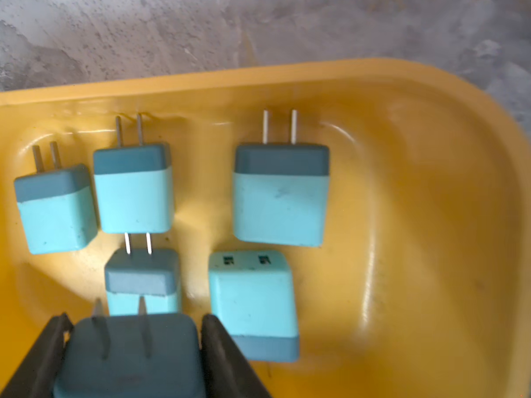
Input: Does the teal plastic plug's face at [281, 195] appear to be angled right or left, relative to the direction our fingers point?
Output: Left
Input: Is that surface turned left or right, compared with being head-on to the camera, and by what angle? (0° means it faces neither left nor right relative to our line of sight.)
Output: Right by 10 deg
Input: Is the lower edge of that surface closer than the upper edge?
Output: No
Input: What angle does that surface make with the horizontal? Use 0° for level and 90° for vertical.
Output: 4 deg
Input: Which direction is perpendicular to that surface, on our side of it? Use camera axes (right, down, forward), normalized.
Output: [0.12, 0.28, -0.95]
